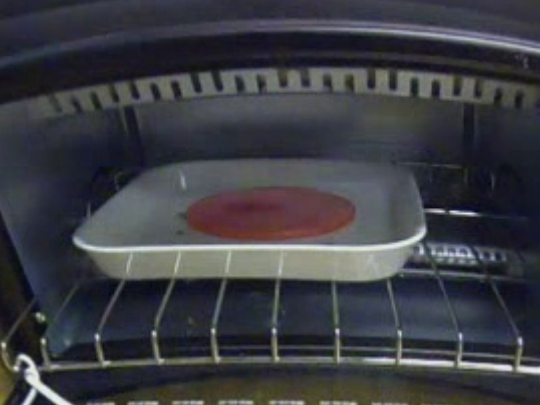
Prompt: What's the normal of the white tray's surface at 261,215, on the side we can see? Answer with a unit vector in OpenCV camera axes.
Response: (-0.04, -0.92, -0.38)

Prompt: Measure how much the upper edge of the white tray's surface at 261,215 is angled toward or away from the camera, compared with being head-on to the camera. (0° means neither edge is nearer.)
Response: Away from the camera by 66°

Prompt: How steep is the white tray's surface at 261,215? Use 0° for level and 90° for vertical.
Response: 3°

